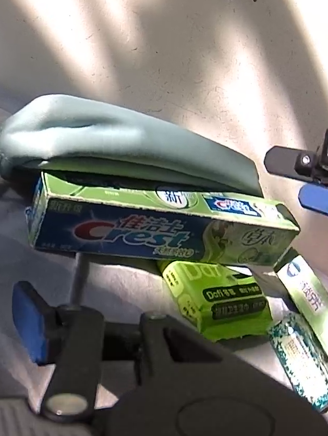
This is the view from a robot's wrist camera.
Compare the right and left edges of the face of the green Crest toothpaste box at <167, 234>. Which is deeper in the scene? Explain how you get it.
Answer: Normal (right, down, forward): x=0.32, y=0.66, z=-0.68
Result: the right edge
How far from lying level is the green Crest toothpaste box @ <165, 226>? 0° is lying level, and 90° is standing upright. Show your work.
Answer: Ends: right <298, 240>; left <29, 211>
Axis, left to right (right, down, forward): x=0.85, y=0.10, z=0.51
Up: x=0.52, y=-0.74, z=-0.43
Result: 9 degrees
